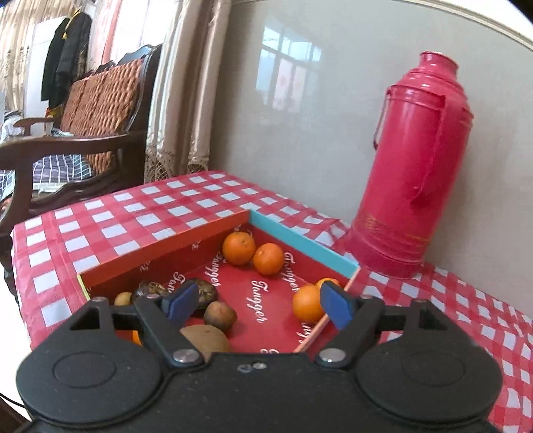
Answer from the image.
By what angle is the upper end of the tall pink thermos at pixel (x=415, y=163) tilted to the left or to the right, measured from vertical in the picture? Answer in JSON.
{"direction": "right", "degrees": 14}

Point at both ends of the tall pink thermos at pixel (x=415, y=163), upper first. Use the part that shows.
(x=432, y=51) and (x=377, y=273)

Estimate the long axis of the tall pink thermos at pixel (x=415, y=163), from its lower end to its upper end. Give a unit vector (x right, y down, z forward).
x=0.13, y=-0.91, z=-0.40

